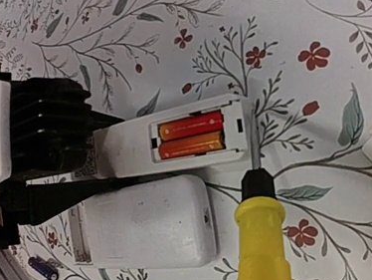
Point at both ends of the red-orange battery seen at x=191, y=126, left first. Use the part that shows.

x=159, y=133 and x=223, y=120

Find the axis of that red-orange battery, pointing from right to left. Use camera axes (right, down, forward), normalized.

[-0.83, 0.15, 0.54]

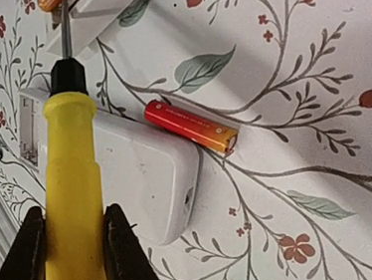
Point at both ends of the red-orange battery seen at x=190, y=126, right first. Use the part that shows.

x=234, y=145 and x=146, y=107

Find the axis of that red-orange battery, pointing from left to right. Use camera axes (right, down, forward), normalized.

[0.83, 0.39, -0.39]

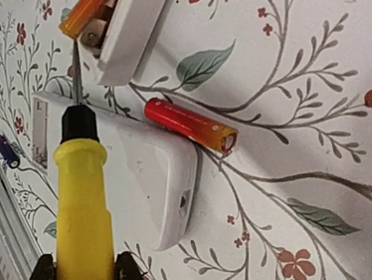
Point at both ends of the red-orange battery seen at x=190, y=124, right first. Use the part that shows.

x=235, y=144 and x=145, y=105

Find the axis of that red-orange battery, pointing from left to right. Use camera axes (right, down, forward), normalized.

[0.76, 0.36, -0.54]

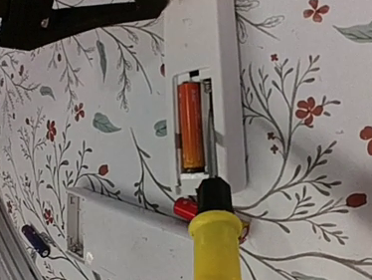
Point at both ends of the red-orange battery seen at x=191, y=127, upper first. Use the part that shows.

x=187, y=82 and x=195, y=172

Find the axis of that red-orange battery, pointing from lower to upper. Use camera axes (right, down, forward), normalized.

[-0.08, -0.99, 0.11]

